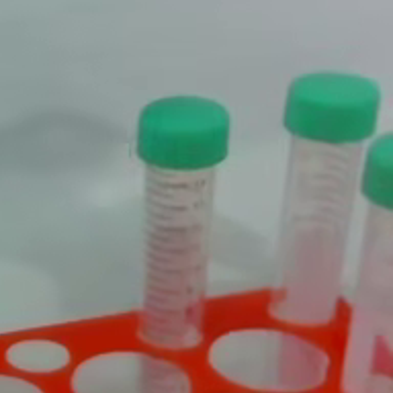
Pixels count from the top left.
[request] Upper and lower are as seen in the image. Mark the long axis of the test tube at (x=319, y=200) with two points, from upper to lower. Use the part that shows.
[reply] (x=336, y=74) and (x=302, y=325)
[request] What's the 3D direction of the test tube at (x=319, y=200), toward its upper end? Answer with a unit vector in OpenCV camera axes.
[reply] x=0.05, y=-0.83, z=-0.55
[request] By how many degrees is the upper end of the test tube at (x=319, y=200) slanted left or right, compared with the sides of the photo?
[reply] right by 8°
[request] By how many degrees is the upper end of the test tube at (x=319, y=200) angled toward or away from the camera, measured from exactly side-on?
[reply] toward by 34°
